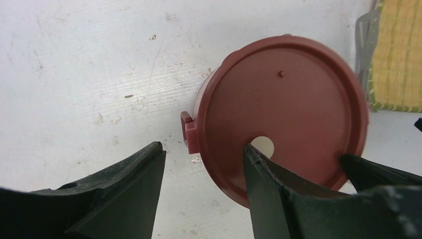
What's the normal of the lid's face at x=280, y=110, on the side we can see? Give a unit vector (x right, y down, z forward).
(0.13, 0.08, -0.99)

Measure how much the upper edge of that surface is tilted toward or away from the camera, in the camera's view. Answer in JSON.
{"direction": "toward", "degrees": 3}

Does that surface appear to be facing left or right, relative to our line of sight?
Right

